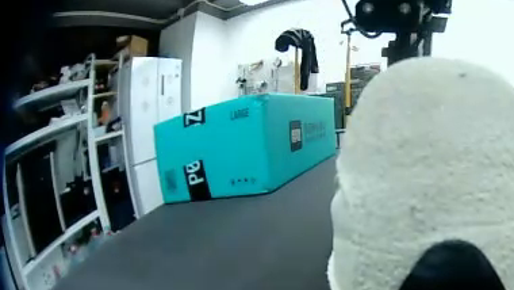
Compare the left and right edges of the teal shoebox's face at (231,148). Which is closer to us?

The right edge

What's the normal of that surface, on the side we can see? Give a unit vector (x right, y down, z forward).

[-0.49, 0.13, -0.86]

